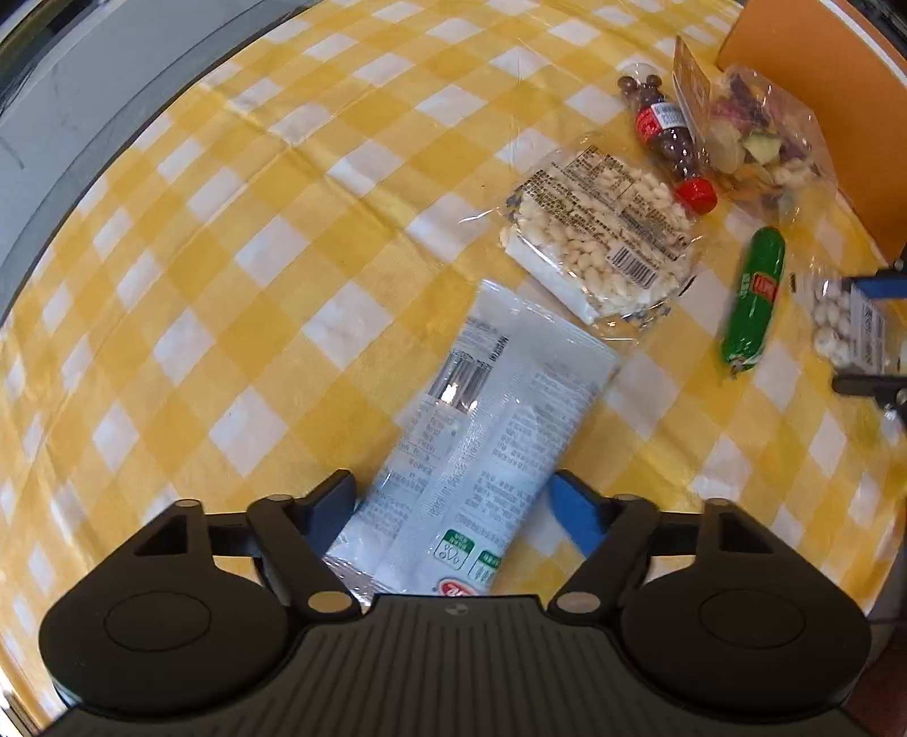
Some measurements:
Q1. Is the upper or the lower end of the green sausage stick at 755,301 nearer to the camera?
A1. The lower end.

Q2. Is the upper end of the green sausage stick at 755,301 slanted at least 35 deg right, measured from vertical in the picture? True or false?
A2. False.

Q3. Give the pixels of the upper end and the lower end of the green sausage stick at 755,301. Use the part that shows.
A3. 770,226 and 734,375

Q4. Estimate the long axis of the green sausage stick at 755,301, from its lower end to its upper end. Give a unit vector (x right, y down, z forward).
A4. [0.49, -0.86, 0.15]

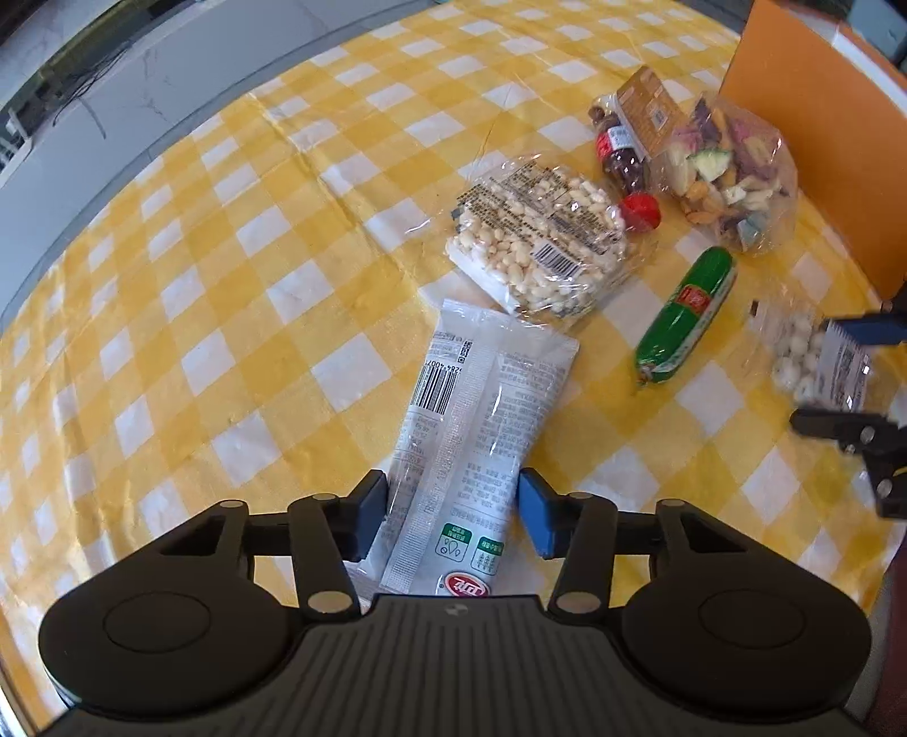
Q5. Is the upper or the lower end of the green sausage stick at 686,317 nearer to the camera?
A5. The lower end.

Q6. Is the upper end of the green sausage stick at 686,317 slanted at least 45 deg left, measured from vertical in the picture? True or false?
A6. False.

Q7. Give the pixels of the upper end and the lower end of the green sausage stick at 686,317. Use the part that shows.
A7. 727,250 and 641,383

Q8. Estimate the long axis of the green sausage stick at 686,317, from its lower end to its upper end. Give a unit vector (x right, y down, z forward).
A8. [0.67, -0.73, 0.14]

